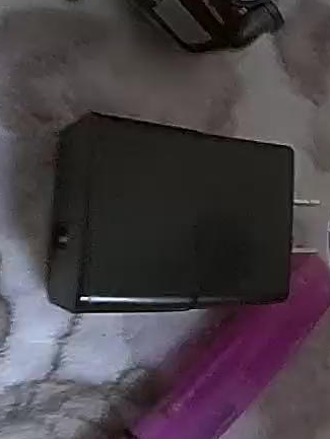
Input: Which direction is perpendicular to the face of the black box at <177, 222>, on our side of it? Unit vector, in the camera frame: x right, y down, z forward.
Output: x=0.43, y=-0.02, z=-0.90
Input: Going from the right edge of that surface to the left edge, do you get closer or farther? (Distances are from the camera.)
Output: closer
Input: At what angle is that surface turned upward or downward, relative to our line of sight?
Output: 1° up
